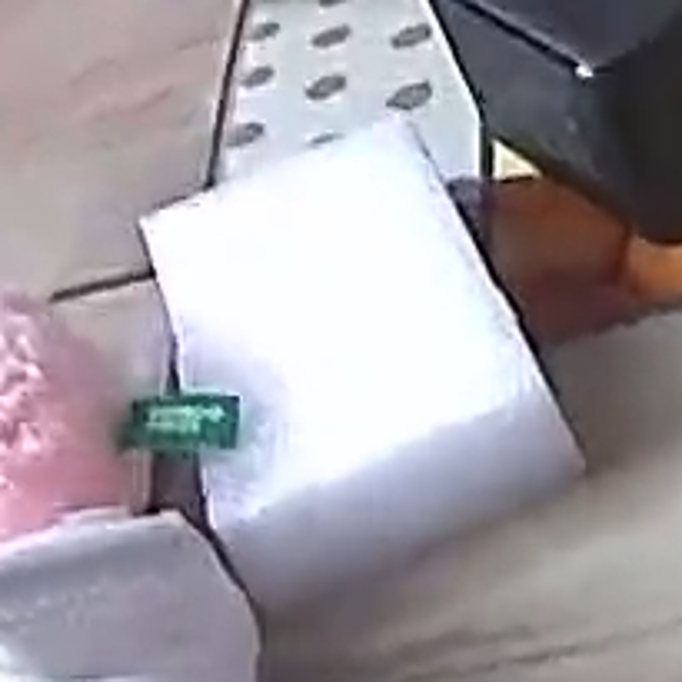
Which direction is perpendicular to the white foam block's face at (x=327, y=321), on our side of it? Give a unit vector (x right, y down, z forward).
(-0.35, -0.72, -0.59)
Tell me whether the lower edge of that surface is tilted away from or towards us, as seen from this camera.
Towards us.
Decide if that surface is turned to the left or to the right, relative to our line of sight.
To the left.
